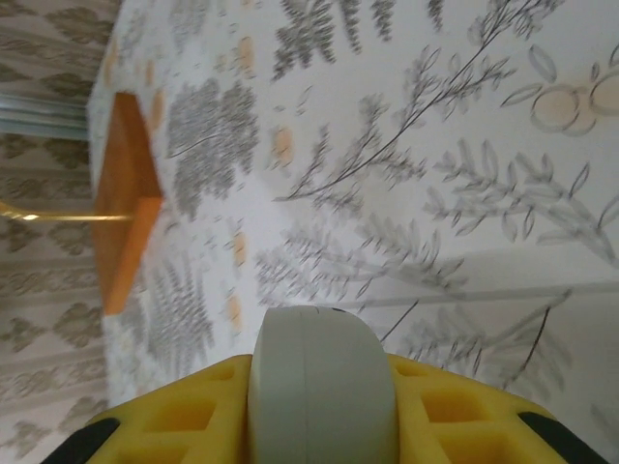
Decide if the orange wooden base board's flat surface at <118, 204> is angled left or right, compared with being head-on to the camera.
left

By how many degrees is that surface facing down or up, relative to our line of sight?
4° down

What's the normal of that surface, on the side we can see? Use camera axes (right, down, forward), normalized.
[-0.78, 0.05, -0.63]

